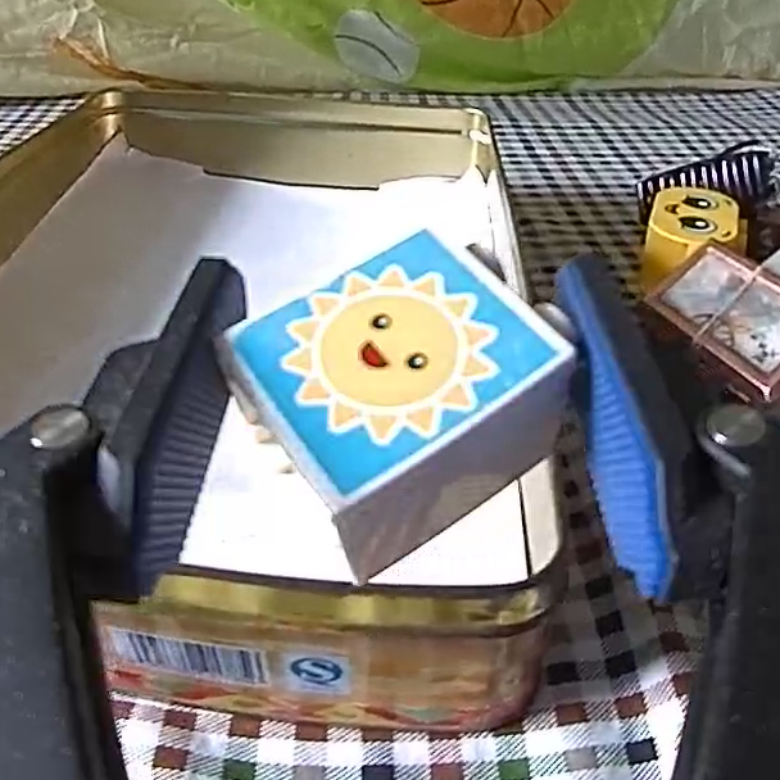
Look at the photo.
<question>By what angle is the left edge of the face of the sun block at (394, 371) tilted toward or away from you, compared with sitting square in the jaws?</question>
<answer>2 deg away from me.</answer>
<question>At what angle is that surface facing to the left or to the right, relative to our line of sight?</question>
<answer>2 deg to the left.</answer>
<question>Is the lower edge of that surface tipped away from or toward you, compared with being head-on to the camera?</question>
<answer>Toward me.</answer>
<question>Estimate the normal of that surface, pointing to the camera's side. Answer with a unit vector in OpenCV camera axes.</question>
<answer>x=-0.03, y=-0.49, z=-0.87</answer>
